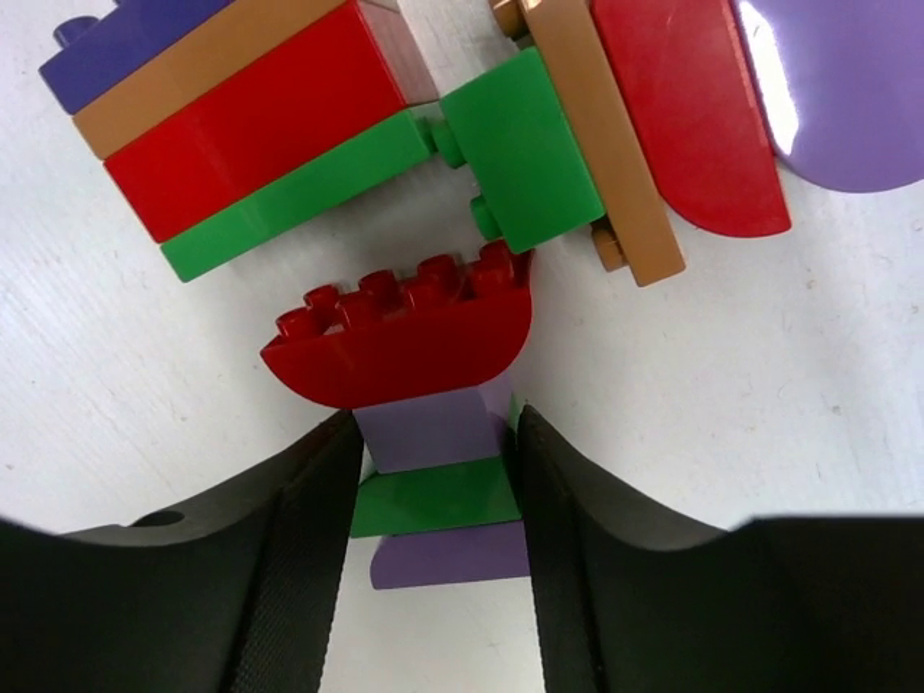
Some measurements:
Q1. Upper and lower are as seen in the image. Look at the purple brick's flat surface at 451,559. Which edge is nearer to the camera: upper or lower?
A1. the upper edge

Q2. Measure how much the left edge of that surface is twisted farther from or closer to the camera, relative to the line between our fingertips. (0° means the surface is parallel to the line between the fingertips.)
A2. farther from the camera by 12°

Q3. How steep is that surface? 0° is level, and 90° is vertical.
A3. 17°

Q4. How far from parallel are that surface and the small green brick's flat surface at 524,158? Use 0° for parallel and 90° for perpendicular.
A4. 17°

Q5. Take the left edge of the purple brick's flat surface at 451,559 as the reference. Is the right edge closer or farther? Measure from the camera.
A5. closer

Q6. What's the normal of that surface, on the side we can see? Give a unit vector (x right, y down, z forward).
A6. (-0.21, 0.16, -0.97)

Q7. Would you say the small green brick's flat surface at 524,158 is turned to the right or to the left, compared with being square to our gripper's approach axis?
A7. to the left

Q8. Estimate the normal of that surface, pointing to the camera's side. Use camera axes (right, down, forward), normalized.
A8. (-0.18, 0.43, -0.88)

